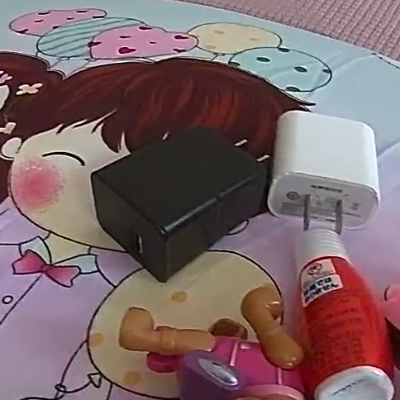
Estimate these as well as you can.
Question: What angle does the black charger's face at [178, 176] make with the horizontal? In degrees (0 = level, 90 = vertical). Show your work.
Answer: Normal (right, down, forward): (0.08, -0.71, -0.70)
Up: (0.04, -0.74, -0.67)
Result: 3°

